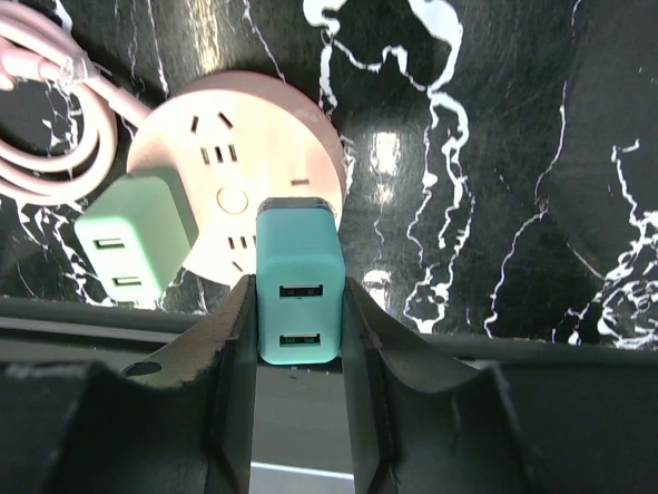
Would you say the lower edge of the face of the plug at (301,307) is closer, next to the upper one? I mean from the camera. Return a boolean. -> False
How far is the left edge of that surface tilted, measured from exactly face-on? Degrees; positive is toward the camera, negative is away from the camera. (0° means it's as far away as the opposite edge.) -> 4
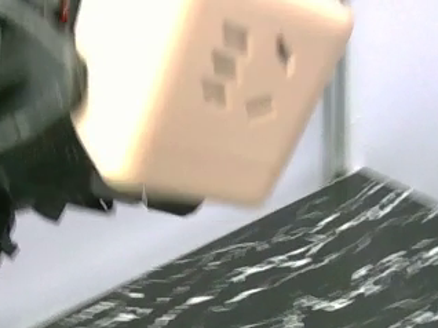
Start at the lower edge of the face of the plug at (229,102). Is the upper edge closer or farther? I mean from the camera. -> Closer
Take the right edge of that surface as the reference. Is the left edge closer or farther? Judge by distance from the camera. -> Closer
